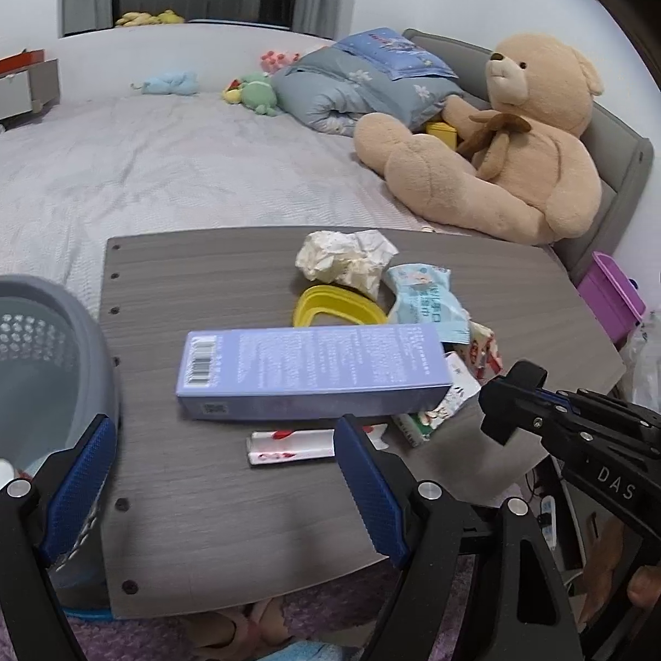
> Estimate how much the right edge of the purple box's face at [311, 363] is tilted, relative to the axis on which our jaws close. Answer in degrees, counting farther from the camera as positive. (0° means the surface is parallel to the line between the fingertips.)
-11
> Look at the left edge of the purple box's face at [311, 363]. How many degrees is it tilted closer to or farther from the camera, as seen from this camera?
closer by 2 degrees
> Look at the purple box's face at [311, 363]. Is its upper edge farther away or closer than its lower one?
farther away
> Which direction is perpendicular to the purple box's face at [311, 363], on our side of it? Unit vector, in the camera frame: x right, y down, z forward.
x=0.06, y=-0.63, z=-0.77
